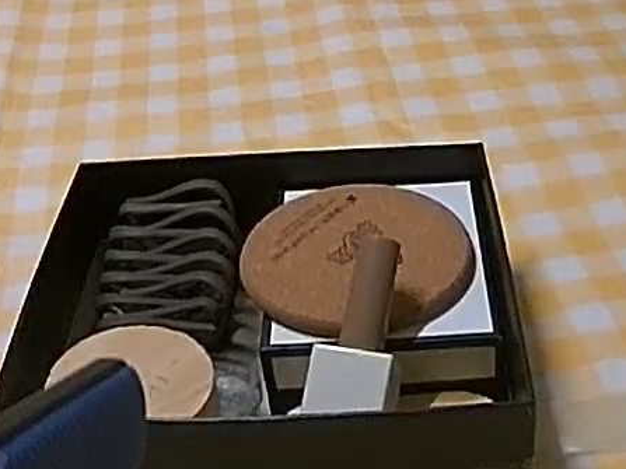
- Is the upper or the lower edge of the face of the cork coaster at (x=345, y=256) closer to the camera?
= lower
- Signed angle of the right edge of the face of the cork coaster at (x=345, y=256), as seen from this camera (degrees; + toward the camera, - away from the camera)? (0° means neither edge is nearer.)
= 8
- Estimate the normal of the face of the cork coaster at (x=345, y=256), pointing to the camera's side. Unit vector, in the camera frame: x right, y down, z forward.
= (-0.10, -0.80, -0.59)
